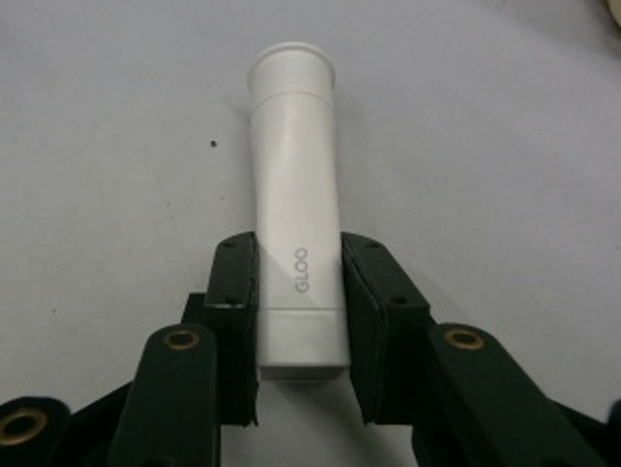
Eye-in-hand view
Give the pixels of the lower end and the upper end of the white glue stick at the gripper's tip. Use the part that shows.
<307, 377> and <289, 42>

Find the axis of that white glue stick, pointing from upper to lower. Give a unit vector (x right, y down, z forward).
[0.06, 0.90, -0.43]

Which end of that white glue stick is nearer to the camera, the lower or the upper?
lower

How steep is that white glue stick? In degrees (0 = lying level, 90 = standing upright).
4 degrees

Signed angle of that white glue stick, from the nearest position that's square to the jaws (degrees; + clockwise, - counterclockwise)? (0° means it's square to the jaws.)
-1

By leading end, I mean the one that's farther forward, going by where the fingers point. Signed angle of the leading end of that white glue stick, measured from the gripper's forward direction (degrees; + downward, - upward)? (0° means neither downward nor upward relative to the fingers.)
-47

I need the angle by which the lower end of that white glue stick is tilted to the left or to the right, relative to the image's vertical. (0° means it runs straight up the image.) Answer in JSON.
{"direction": "right", "degrees": 3}

